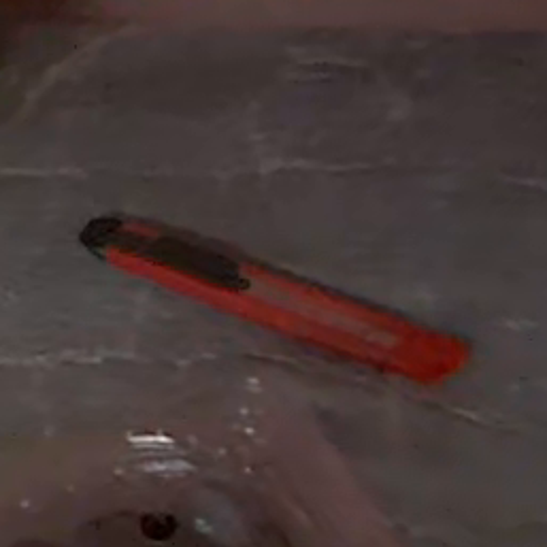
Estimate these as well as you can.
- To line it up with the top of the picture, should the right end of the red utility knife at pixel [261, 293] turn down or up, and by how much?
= Turn it 21 degrees up
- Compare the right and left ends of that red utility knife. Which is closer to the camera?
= The right end
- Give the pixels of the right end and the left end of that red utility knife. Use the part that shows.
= [461, 371] and [85, 224]
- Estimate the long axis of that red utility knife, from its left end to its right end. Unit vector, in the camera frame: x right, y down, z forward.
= x=0.86, y=0.36, z=-0.35
